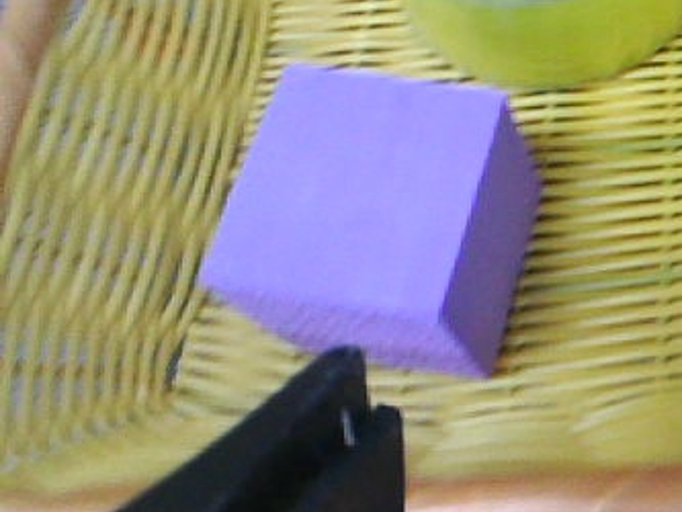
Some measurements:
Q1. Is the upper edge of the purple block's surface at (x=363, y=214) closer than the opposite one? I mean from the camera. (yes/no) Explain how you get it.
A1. Normal (right, down, forward): [-0.32, -0.36, -0.88]
Result: no

